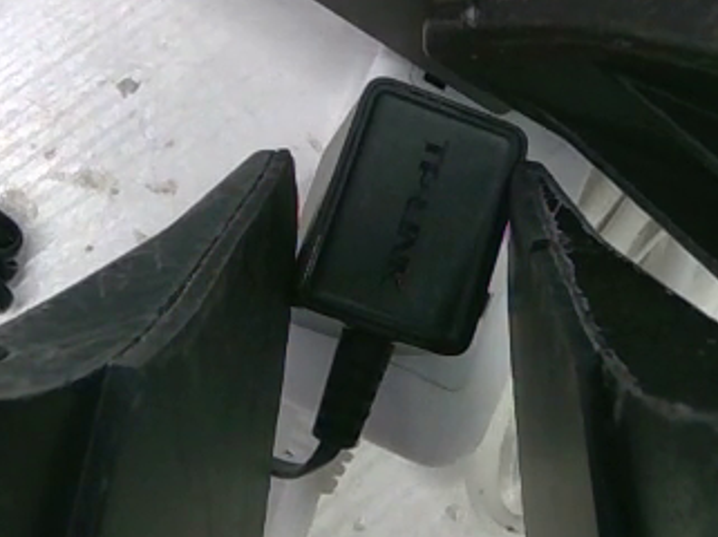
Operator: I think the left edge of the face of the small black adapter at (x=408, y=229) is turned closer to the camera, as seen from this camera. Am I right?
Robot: Yes.
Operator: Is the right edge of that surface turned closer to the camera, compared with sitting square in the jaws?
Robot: No.
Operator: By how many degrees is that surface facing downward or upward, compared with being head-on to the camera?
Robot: 7 degrees up.
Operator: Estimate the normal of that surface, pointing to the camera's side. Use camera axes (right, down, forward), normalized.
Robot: (0.13, -0.08, -0.99)
